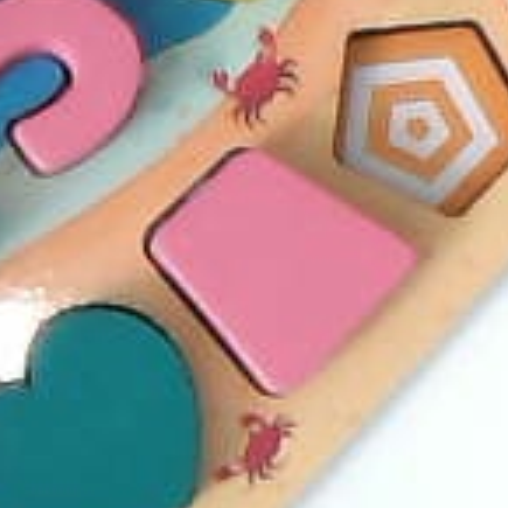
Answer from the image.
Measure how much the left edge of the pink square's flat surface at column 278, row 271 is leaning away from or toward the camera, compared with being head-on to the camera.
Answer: 5° toward
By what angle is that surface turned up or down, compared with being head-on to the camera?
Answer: 6° up
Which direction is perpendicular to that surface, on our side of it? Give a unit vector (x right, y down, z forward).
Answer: [0.07, -0.11, -0.99]
